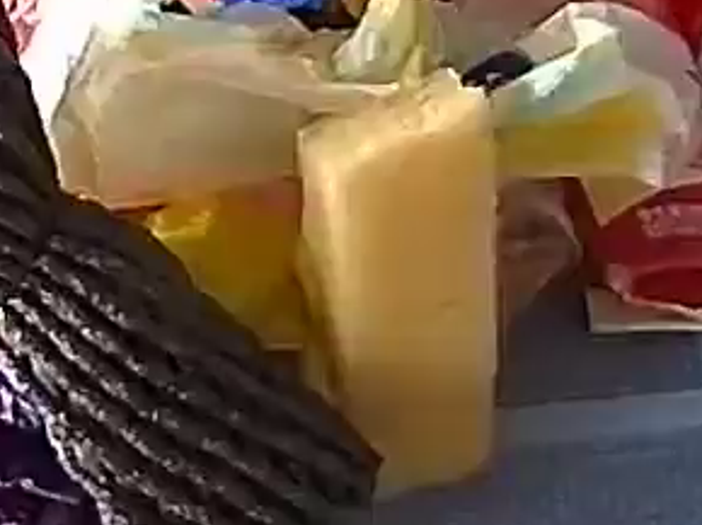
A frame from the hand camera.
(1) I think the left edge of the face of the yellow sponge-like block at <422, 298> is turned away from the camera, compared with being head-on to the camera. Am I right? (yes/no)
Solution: No
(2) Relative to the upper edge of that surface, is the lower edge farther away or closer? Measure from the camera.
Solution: Farther away
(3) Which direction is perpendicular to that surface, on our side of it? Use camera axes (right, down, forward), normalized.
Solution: (0.30, 0.60, -0.74)
